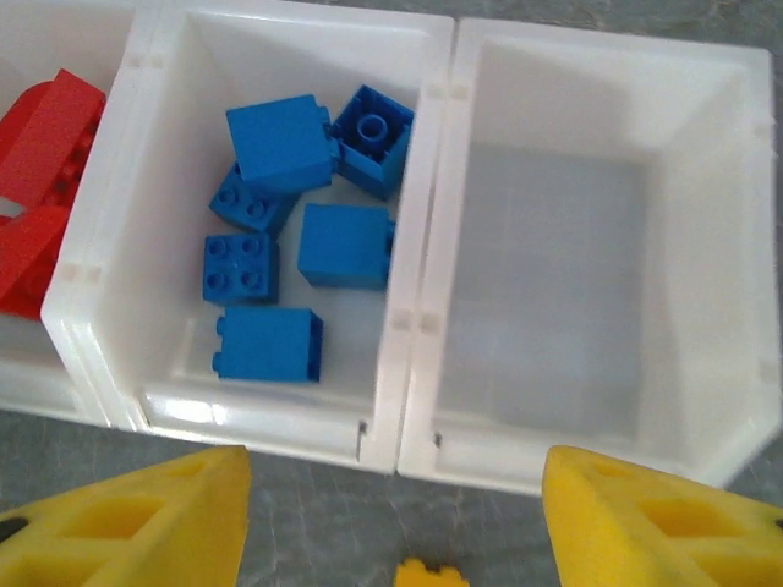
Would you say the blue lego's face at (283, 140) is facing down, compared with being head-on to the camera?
nope
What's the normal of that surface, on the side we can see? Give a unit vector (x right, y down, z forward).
x=0.13, y=-0.12, z=-0.98
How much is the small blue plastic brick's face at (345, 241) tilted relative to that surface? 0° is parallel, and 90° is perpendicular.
10 degrees
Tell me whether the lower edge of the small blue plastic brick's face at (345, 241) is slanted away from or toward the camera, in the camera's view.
toward the camera
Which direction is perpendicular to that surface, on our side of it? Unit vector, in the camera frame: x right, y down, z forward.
x=-0.03, y=-0.20, z=-0.98
